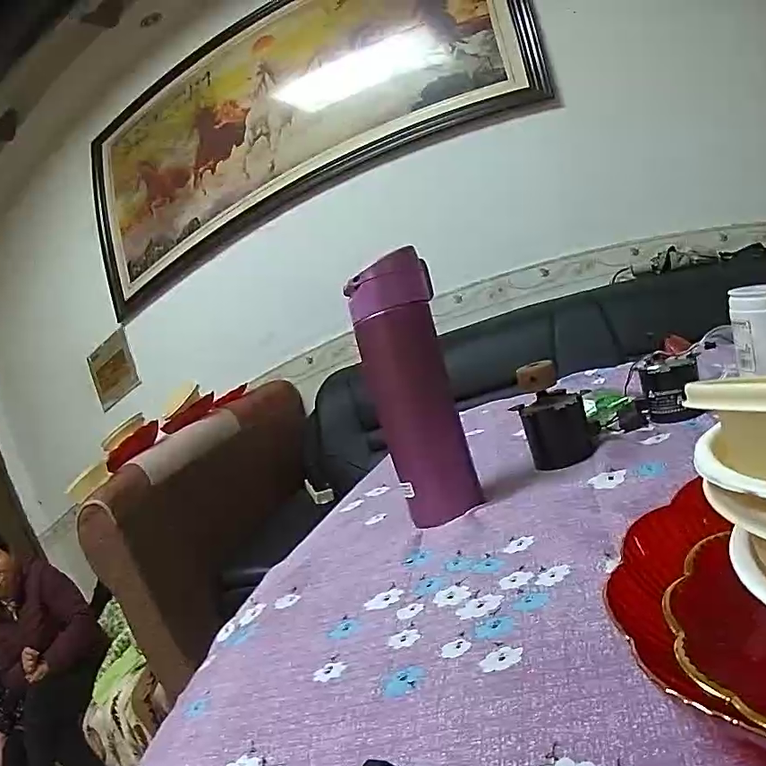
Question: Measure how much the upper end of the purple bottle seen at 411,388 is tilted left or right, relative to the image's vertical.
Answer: 15 degrees left

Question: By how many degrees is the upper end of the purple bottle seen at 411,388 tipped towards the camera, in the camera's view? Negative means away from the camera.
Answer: -1

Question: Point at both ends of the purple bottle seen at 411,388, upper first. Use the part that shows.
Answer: 381,254 and 450,521

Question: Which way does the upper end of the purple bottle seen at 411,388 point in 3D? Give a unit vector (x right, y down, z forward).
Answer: [-0.29, -0.96, 0.04]

